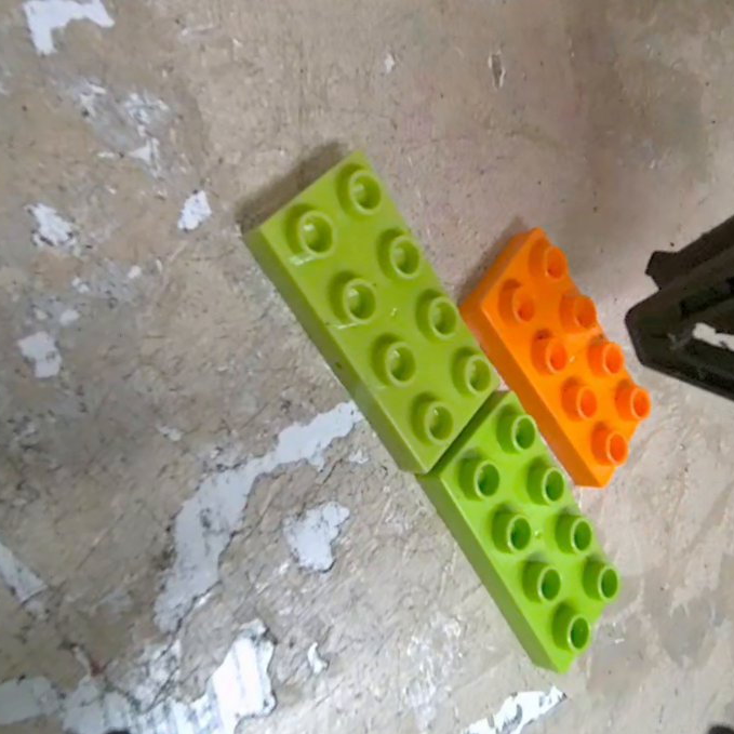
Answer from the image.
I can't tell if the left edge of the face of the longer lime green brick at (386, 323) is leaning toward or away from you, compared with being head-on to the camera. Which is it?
Toward.
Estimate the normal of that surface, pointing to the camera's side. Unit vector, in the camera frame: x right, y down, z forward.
[0.49, -0.03, -0.87]
